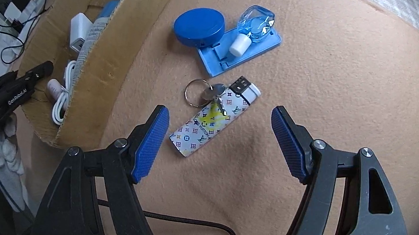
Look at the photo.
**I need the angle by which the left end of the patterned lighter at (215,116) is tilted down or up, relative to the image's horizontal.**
Down by 39°

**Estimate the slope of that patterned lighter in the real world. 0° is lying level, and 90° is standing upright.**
0°

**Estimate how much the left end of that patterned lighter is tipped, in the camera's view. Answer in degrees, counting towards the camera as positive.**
-1

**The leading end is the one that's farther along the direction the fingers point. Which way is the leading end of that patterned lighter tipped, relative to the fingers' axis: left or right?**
Right

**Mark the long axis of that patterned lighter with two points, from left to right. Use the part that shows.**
(174,147) and (254,83)

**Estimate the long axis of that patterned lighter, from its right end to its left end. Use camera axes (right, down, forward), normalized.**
x=-0.77, y=0.63, z=0.04

